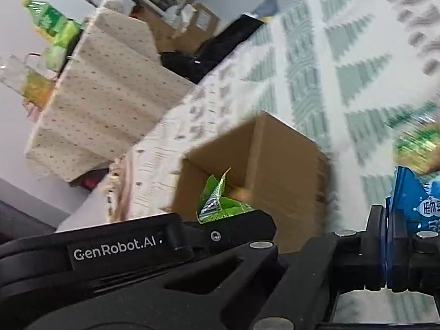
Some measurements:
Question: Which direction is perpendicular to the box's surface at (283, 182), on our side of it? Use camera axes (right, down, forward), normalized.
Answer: [0.51, -0.32, -0.80]

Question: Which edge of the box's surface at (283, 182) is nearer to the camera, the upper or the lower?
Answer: lower

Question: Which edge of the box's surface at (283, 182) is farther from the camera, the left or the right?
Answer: right

